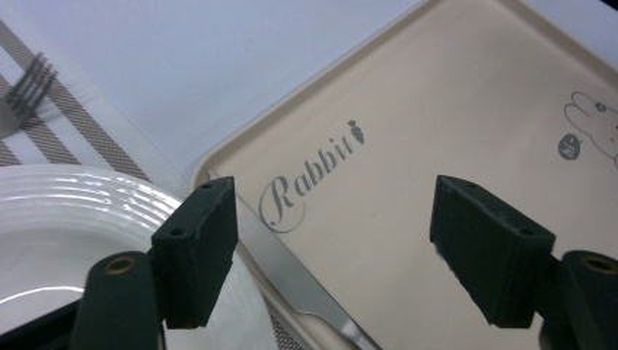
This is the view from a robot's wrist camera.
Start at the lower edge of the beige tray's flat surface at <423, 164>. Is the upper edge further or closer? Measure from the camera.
further
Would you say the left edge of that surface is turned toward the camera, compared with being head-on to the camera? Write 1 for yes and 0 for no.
1
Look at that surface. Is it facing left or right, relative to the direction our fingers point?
right
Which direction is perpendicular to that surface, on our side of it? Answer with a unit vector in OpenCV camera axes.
x=0.19, y=-0.39, z=-0.90
